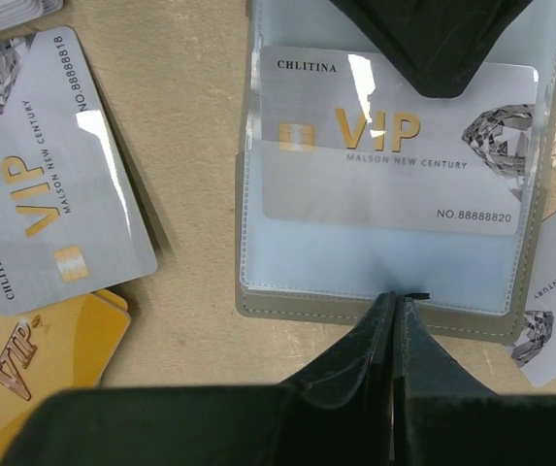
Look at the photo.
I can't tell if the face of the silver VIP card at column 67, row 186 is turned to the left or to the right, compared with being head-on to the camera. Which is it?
left
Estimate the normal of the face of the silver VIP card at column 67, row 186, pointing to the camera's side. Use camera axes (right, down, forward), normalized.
(-0.23, 0.05, -0.97)
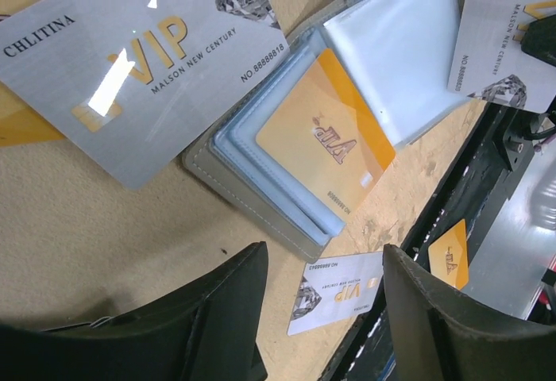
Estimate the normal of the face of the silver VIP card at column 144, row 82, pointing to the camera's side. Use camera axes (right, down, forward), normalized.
(0.64, 0.28, -0.72)
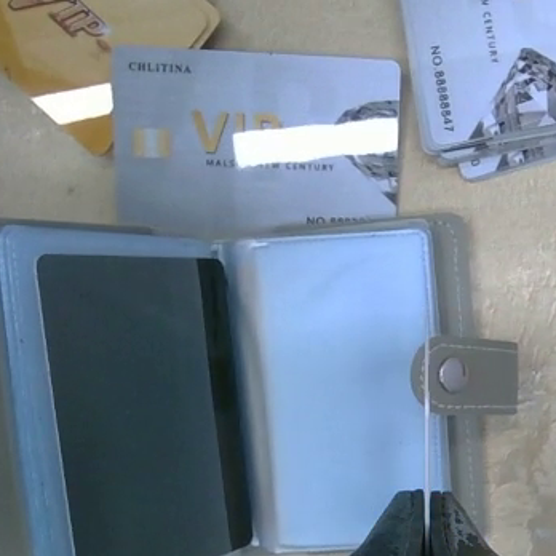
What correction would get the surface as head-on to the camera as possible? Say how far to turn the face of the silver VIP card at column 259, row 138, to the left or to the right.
turn it 11° right
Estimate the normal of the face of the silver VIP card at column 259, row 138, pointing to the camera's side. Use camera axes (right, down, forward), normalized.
(-0.17, 0.05, -0.98)
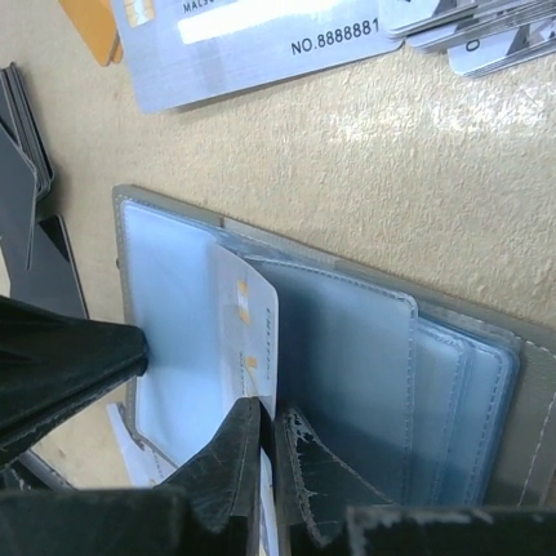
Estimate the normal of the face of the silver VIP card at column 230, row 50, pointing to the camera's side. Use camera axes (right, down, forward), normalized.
(-0.60, 0.34, -0.72)
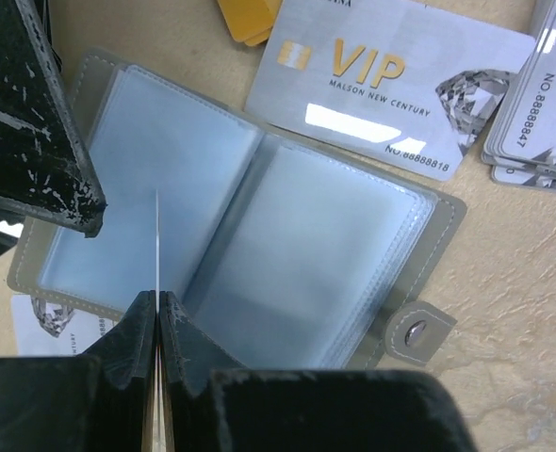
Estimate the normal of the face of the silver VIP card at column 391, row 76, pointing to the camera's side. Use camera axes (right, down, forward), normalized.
(0.12, 0.29, -0.95)
